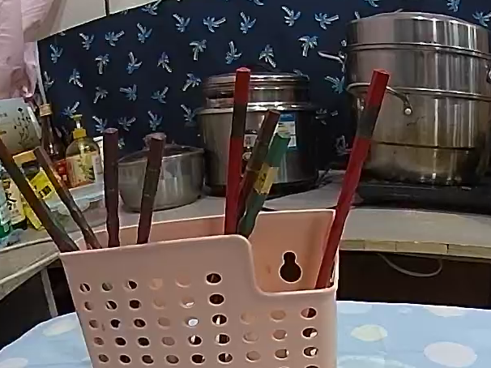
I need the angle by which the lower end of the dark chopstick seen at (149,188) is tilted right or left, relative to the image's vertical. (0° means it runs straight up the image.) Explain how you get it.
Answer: Ends: lower (142,243); upper (159,133)
Result: 9° left.
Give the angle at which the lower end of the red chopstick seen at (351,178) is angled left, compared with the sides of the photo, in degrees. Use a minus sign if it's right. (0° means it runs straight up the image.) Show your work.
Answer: Ends: lower (319,289); upper (382,69)
Result: 16
